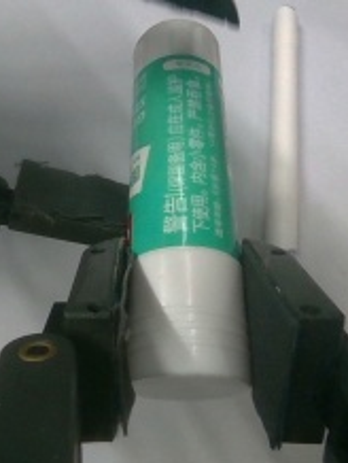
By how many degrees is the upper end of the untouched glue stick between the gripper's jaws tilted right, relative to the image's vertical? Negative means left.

-2

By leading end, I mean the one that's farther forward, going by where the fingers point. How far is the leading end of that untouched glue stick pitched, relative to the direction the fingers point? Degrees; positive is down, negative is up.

-46

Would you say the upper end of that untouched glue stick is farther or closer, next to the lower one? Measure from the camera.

Farther

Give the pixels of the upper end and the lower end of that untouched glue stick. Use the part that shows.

x=174, y=20 and x=188, y=398

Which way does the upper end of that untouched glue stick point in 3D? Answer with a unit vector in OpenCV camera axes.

(-0.03, -0.87, 0.49)

